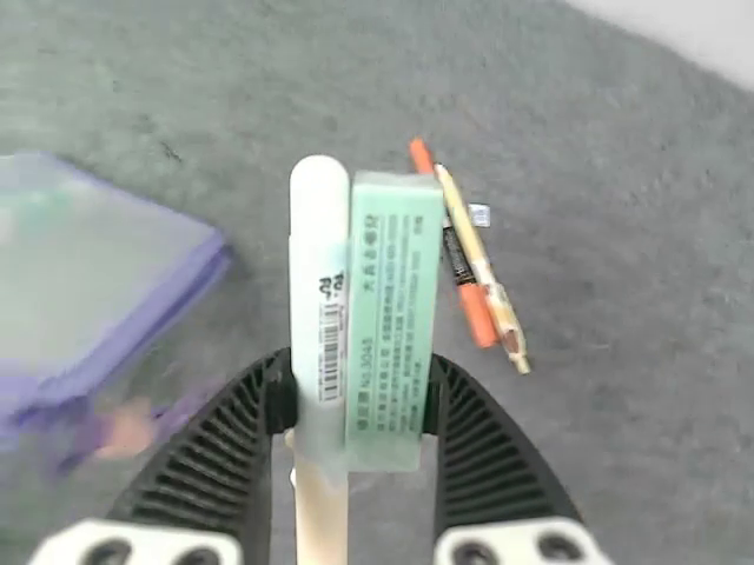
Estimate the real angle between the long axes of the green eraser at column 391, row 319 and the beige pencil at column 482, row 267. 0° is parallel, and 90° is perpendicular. 36°.
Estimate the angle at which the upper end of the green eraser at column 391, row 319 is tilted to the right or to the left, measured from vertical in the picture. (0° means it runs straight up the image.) Right by 3°.
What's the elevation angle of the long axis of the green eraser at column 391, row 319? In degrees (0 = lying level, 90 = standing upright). 32°.
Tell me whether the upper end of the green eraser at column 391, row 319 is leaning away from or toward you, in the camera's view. Toward.
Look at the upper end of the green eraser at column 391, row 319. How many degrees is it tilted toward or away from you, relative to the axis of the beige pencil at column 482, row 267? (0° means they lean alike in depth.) Toward by 27°.
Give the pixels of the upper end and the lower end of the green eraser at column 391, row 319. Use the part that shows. column 397, row 173 and column 384, row 471
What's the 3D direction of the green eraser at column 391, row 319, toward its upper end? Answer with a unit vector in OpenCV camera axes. (0.03, -0.94, -0.34)
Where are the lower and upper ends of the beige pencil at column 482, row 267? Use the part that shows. column 528, row 372 and column 437, row 164
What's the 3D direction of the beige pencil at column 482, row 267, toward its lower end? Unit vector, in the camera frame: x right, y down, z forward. (0.38, 0.92, -0.13)
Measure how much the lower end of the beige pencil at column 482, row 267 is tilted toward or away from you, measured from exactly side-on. Toward by 5°.
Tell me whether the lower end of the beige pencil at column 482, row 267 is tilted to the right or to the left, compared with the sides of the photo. Right.
